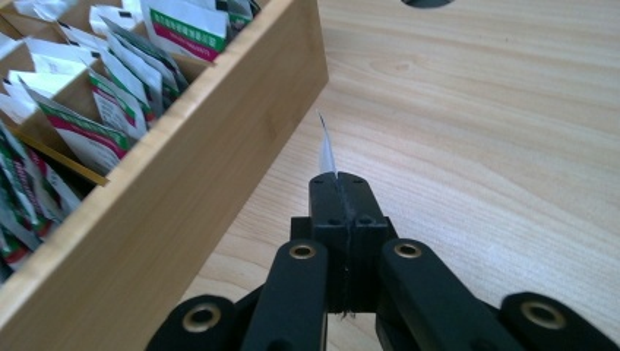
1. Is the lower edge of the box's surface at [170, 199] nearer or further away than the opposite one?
Further away
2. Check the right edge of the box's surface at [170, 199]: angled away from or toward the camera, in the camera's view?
Away
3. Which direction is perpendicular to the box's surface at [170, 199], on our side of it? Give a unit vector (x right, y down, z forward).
[0.86, 0.32, -0.39]
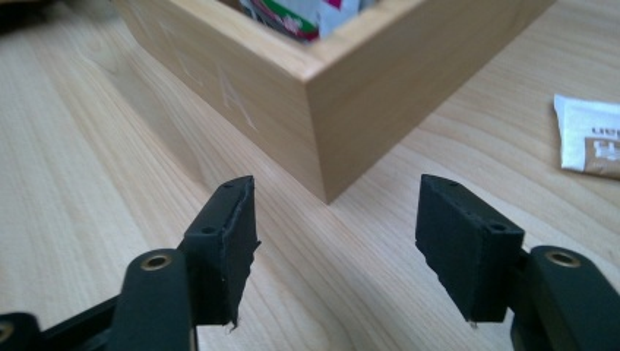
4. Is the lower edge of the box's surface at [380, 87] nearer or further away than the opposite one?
Further away
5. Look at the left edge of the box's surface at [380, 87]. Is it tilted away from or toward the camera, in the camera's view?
Toward
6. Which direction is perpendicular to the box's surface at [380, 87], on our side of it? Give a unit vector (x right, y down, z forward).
[0.66, 0.55, -0.51]
